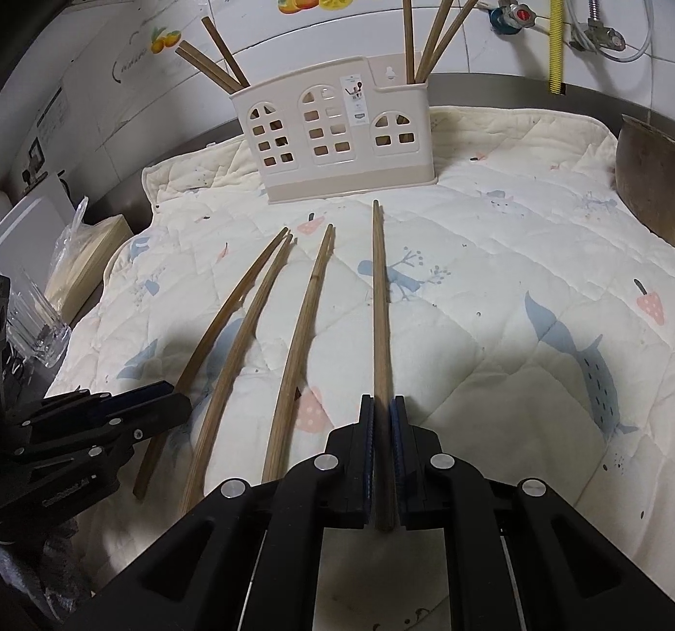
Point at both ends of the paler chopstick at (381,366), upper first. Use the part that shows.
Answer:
(378,200) and (385,530)
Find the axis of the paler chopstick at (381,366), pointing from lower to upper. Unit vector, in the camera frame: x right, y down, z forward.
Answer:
x=0.08, y=-0.73, z=0.68
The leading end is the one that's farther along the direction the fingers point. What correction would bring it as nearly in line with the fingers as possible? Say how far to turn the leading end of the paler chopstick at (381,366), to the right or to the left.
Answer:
turn it right by 1 degree
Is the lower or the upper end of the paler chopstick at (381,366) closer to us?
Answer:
lower
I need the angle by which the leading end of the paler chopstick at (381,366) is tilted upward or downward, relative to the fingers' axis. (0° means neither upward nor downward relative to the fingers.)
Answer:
up by 35 degrees
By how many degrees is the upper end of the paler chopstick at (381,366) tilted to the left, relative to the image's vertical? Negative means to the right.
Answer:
1
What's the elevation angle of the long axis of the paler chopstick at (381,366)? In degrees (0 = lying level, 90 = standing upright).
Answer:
0 degrees
